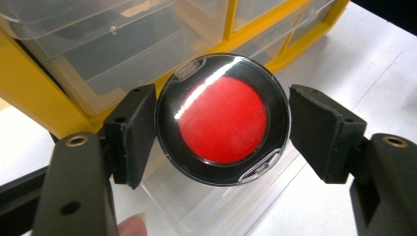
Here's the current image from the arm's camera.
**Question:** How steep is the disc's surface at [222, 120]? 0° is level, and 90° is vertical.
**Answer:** 18 degrees

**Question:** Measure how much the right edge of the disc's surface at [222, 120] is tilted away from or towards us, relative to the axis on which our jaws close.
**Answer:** away by 1 degree

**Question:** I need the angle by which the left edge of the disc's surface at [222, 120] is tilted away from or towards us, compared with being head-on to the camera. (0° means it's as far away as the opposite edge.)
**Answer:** towards by 5 degrees

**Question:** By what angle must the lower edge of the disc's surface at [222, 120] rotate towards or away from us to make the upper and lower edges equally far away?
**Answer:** turn it away from us by 10 degrees

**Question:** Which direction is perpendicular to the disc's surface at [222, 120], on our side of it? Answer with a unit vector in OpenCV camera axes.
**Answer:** (0.02, -0.18, -0.98)

